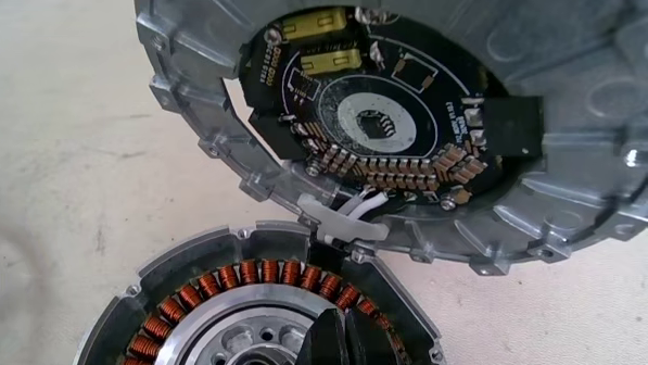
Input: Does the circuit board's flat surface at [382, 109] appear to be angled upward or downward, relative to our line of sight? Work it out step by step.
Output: Normal (right, down, forward): (-0.37, 0.79, -0.49)
Result: Downward
